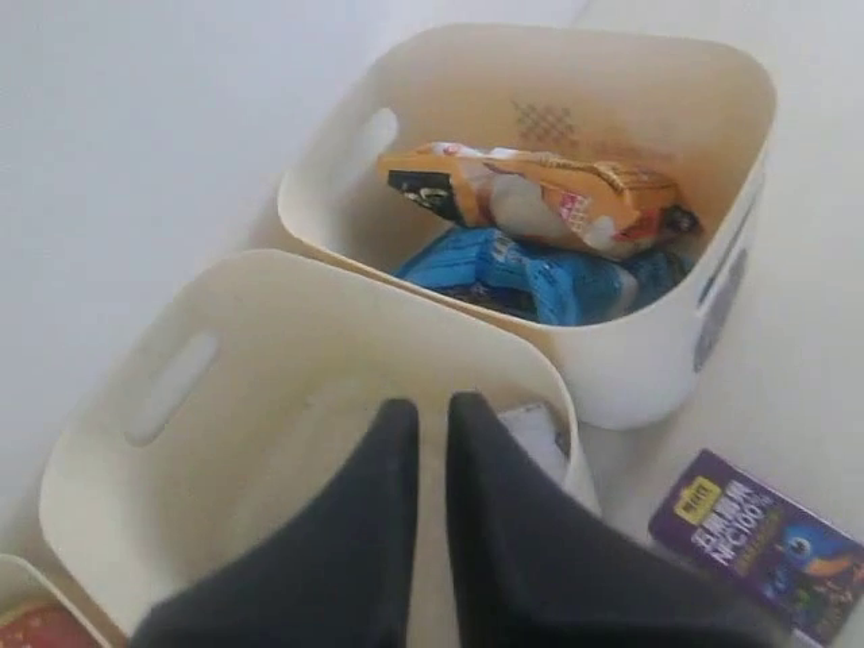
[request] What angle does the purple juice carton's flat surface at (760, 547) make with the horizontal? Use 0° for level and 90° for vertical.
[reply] 2°
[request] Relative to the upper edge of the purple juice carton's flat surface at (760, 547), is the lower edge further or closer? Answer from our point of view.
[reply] closer
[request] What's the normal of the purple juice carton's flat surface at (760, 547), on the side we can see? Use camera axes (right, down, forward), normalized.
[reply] x=-0.36, y=-0.49, z=-0.79
